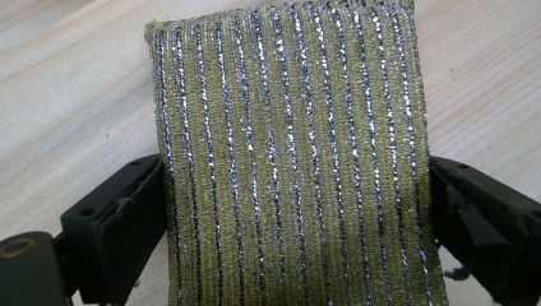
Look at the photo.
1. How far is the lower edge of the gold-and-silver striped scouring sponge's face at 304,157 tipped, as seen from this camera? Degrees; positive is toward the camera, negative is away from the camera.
2
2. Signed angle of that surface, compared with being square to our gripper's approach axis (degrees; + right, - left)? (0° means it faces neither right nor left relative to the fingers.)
-2
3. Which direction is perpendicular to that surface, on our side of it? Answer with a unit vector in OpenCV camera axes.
(-0.04, -0.05, -1.00)
